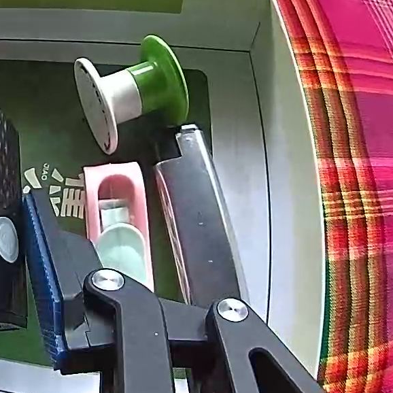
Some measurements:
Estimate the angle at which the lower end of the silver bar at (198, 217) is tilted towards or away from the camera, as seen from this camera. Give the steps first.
Ends: lower (211, 307); upper (178, 127)
Axis, upper to lower (right, down, forward): [0.22, 0.92, -0.31]
Result: 16° towards.

